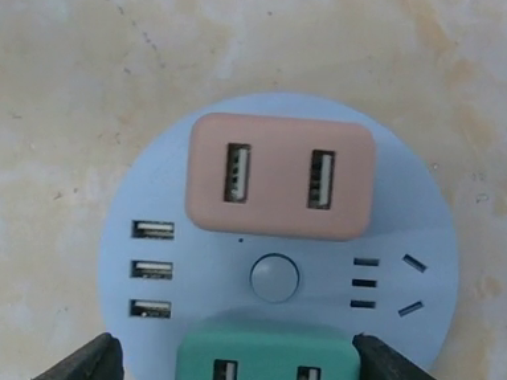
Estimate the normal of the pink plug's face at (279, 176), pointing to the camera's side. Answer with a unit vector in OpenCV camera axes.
(-0.06, -0.04, -1.00)
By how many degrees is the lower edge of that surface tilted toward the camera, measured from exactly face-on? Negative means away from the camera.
3
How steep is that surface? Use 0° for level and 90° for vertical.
2°
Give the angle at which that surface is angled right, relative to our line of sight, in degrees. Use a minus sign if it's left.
-1
